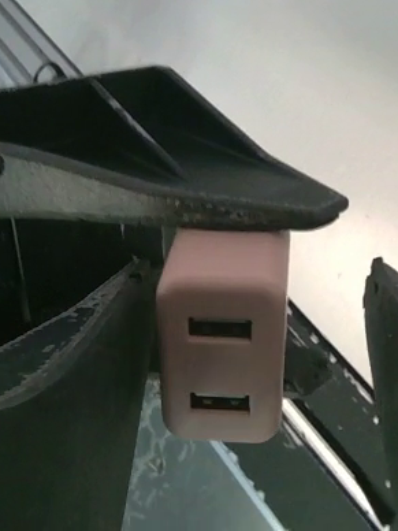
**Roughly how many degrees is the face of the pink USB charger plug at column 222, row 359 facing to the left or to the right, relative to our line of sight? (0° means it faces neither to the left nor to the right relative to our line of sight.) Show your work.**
Normal (right, down, forward): (-0.16, 0.40, -0.90)
Result: Left by 8°.

